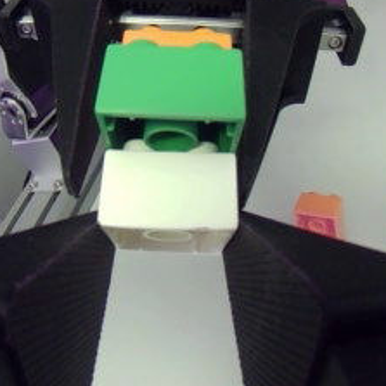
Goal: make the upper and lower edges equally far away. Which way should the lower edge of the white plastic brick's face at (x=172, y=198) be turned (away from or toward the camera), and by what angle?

Turn it 19 deg away from the camera.

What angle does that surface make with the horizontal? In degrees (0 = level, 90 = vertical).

31 deg.

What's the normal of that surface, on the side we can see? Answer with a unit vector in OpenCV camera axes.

x=0.01, y=-0.33, z=-0.94

